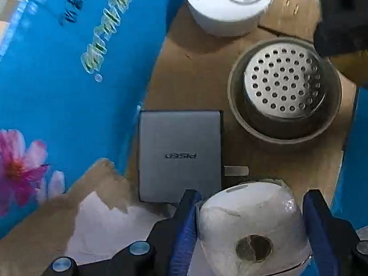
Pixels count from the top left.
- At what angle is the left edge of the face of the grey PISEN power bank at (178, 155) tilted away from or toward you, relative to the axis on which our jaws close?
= 6° toward
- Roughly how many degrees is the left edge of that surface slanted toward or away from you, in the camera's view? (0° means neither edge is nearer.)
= 8° away
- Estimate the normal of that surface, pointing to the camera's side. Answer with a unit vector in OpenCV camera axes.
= [-0.13, -0.11, -0.99]
